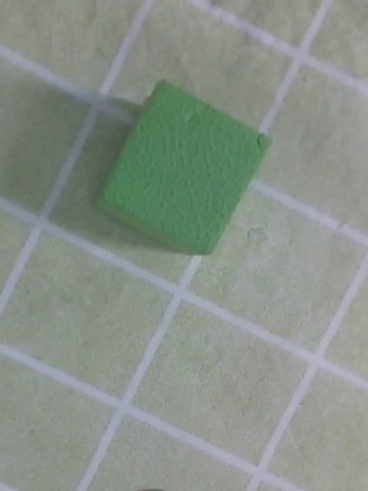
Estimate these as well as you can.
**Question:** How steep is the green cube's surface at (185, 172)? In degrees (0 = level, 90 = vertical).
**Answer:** 1°.

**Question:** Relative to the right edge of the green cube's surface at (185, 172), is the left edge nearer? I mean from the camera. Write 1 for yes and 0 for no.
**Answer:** 1

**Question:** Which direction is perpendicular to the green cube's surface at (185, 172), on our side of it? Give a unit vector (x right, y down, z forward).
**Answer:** x=0.17, y=-0.03, z=-0.98

